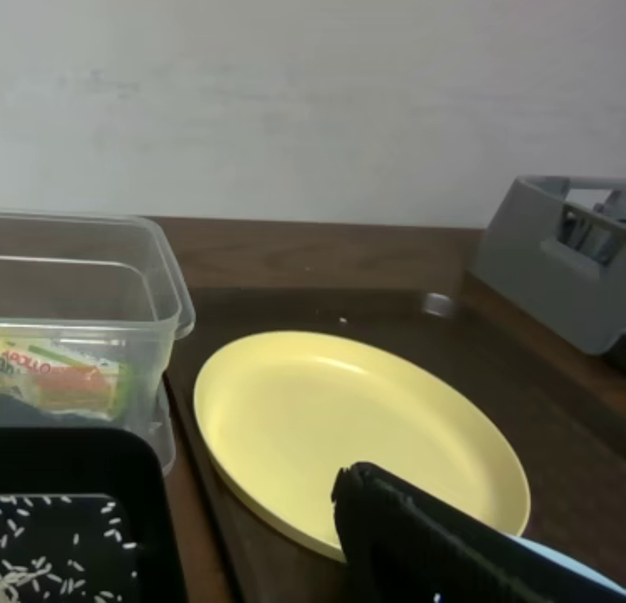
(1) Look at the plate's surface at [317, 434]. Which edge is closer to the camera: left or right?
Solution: The left edge
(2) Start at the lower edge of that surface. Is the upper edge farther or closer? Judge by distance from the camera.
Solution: Farther
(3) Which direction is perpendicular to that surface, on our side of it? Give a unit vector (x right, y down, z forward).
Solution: (0.28, -0.83, -0.48)
